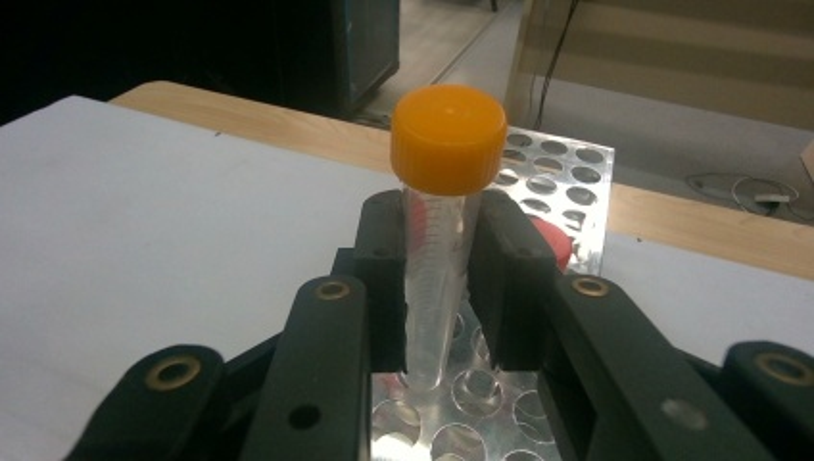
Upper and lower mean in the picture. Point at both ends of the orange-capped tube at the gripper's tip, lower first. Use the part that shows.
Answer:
(423, 391) and (452, 85)
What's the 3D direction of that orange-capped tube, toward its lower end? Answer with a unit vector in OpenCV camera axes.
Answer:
x=-0.01, y=0.66, z=0.75
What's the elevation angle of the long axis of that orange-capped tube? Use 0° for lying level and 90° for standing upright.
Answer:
85 degrees.
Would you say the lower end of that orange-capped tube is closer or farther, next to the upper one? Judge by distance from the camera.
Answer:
Farther.
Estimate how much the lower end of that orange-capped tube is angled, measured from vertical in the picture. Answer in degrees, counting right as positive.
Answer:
-6
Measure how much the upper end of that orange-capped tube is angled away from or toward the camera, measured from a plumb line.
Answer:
5 degrees toward.
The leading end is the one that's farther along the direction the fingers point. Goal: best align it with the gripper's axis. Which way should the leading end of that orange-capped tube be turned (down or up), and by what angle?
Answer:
Turn it 60 degrees up.
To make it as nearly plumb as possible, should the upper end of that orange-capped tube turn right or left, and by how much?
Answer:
Turn it 1 degree right.
